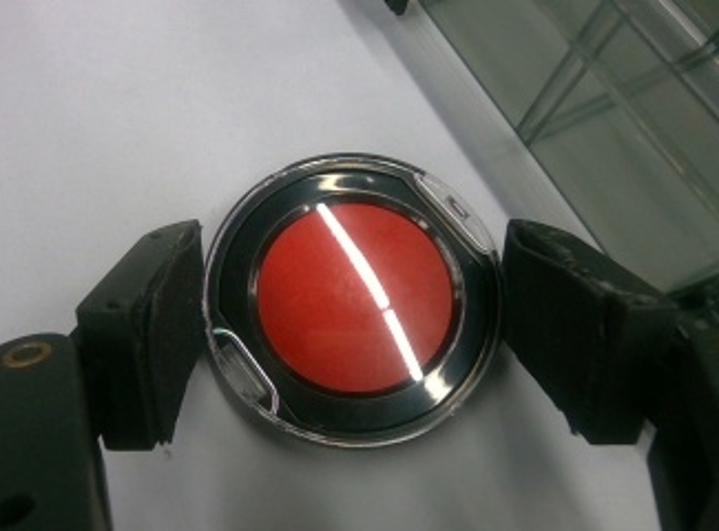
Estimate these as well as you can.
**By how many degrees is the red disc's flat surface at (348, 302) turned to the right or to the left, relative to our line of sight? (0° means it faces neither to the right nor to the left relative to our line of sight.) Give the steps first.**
Normal (right, down, forward): x=0.07, y=-0.27, z=-0.96
Result: To the right by 3 degrees

